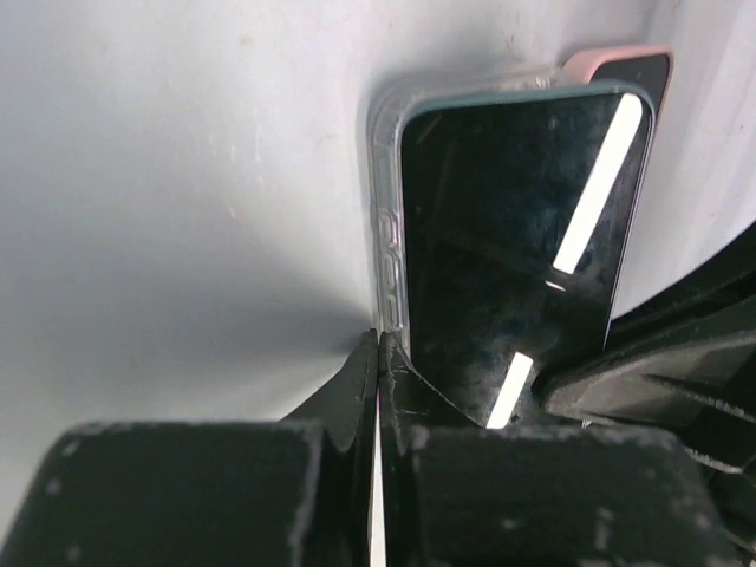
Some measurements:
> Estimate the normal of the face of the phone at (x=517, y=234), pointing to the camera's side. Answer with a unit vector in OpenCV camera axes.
(0.26, 0.44, -0.86)
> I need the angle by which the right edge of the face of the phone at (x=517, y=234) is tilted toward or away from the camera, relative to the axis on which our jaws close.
15 degrees away
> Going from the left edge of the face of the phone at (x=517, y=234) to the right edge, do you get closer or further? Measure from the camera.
further
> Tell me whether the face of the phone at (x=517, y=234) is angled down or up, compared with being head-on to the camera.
down
